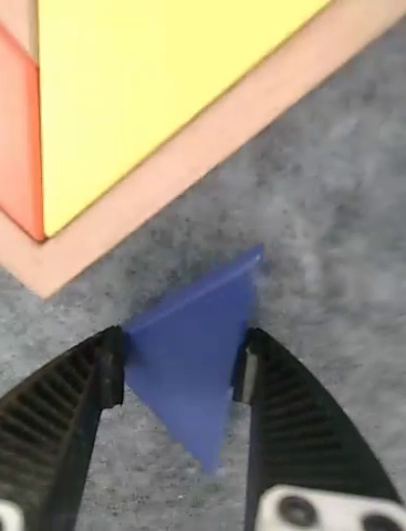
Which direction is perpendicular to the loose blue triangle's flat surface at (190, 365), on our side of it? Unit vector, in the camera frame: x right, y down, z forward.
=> (0.05, 0.49, -0.87)
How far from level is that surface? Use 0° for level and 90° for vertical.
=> 2°
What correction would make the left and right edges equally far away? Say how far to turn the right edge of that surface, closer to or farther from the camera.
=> turn it closer to the camera by 2°
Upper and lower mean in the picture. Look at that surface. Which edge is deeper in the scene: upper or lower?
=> the lower edge
